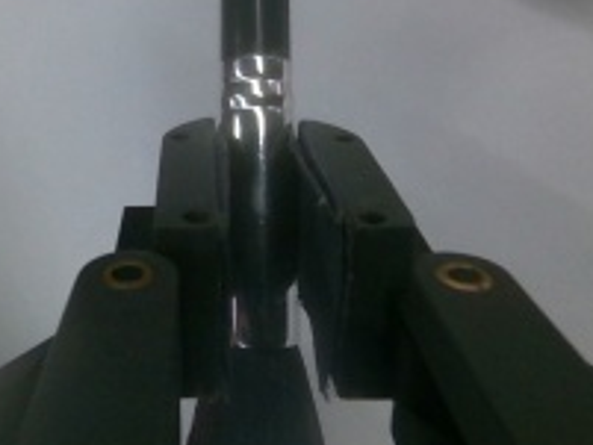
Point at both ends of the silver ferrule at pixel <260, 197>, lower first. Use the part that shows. <265, 346> and <254, 54>
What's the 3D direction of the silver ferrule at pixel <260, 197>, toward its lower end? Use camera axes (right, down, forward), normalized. x=0.04, y=1.00, z=-0.01
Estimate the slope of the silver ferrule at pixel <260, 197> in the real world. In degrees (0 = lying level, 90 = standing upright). 23°
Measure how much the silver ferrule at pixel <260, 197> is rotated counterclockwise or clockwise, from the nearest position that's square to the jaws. Counterclockwise by 2°
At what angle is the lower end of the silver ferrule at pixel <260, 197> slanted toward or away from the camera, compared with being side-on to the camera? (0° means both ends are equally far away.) Toward the camera by 3°
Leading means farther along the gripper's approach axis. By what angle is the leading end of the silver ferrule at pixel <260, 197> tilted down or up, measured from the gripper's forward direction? Up by 64°
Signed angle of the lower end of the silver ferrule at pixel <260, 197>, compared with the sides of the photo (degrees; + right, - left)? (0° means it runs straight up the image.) 2
